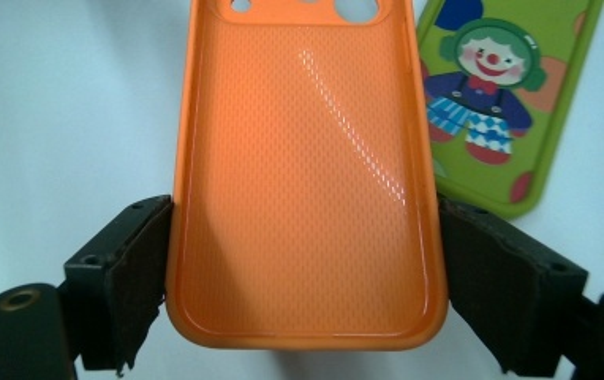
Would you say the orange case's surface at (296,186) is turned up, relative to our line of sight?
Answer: Yes
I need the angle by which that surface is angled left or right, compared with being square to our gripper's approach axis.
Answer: 1° left
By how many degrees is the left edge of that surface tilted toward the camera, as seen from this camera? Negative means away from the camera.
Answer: 4
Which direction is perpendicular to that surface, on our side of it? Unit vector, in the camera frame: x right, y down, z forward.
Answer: [0.09, -0.31, -0.95]
